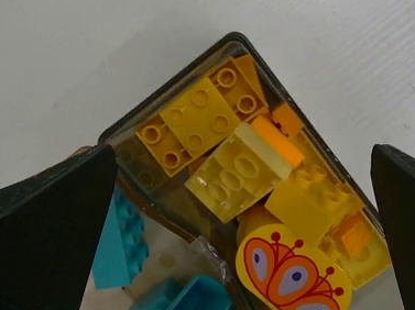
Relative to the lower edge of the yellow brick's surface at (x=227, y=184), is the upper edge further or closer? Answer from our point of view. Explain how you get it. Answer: Normal (right, down, forward): (-0.19, 0.41, -0.89)
Result: Closer.
